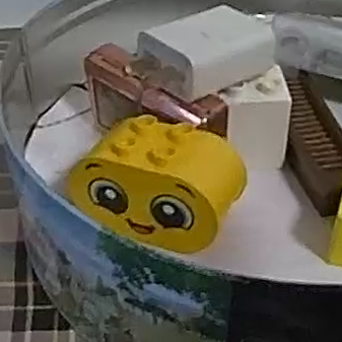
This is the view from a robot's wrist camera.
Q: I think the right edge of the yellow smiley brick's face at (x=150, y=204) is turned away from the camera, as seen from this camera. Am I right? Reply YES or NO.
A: NO
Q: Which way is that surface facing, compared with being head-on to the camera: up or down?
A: Down
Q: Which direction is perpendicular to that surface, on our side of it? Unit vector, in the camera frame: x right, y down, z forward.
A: x=-0.39, y=0.55, z=-0.74
